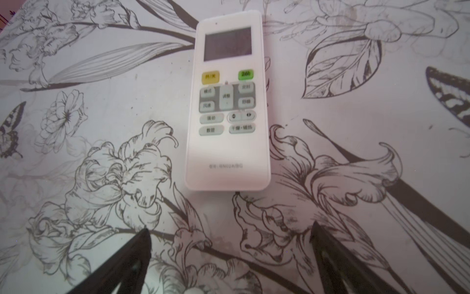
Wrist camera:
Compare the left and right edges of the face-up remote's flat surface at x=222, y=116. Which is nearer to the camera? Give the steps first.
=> Normal (right, down, forward): (-0.19, -0.26, -0.95)
Result: The right edge
